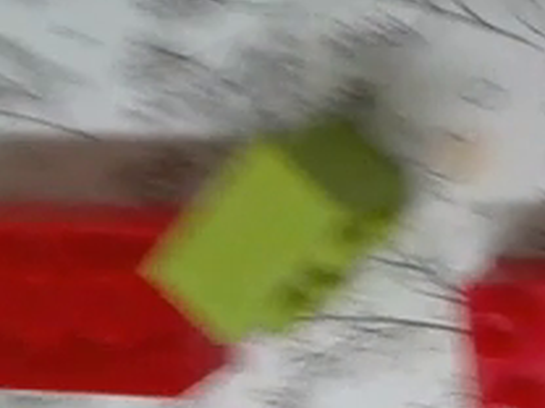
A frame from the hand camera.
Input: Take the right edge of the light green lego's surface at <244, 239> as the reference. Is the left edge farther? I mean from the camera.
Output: Yes
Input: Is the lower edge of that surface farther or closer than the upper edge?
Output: Farther
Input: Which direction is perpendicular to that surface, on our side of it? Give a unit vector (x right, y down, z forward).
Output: (-0.44, 0.22, -0.87)
